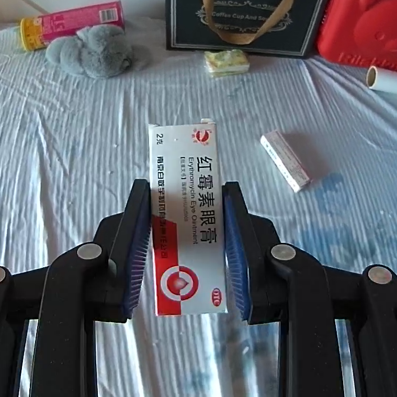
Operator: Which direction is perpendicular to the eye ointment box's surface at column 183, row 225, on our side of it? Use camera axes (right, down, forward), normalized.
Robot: (0.01, -0.06, -1.00)
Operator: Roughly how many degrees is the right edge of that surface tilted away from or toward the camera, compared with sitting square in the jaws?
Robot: Toward by 2°
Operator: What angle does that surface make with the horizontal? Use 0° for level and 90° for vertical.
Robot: 19°
